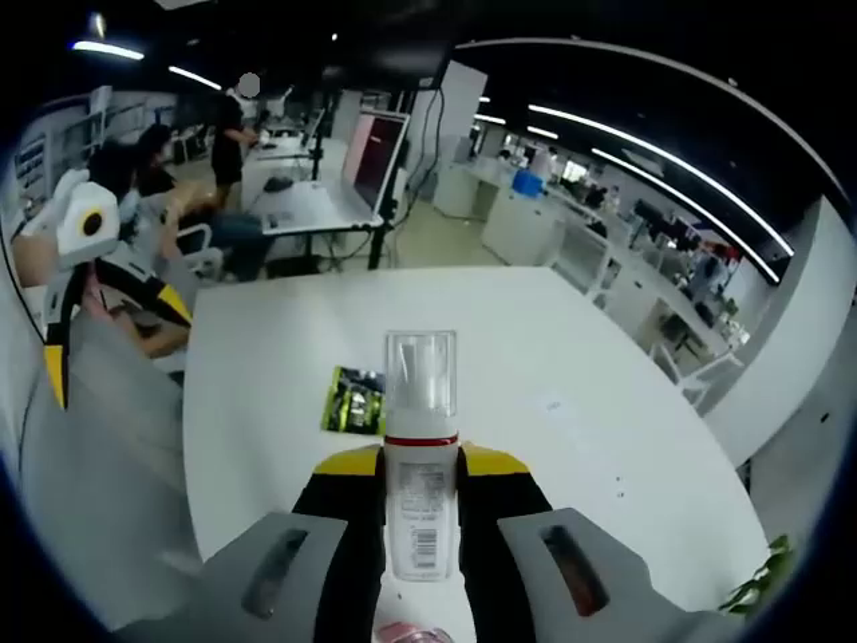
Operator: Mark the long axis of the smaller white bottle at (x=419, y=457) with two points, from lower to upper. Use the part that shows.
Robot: (x=418, y=580) and (x=421, y=331)
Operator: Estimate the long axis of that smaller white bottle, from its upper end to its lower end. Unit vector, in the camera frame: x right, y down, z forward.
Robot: [-0.01, 1.00, -0.06]
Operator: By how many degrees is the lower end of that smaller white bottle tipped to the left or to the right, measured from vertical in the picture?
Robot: left by 1 deg
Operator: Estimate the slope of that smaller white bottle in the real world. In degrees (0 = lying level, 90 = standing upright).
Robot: 46 deg
